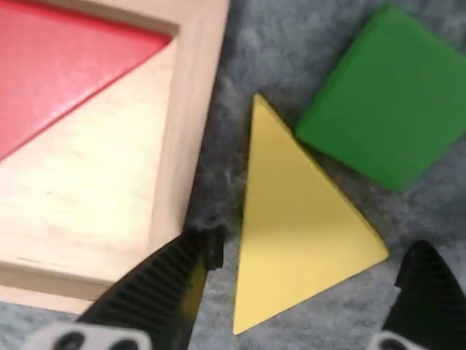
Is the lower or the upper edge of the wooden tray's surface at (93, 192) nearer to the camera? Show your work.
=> Normal (right, down, forward): (-0.06, 0.53, -0.85)
Result: The upper edge.
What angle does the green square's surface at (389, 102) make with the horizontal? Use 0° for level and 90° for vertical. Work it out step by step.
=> Normal (right, down, forward): (-0.07, 0.52, -0.85)
Up: (-0.05, 0.53, -0.85)
Result: 1 deg.
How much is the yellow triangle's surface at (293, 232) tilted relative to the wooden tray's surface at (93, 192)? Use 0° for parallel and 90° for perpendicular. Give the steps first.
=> Normal (right, down, forward): (-0.06, 0.50, -0.86)
Other normal: (-0.06, 0.53, -0.85)
Result: 2 deg.
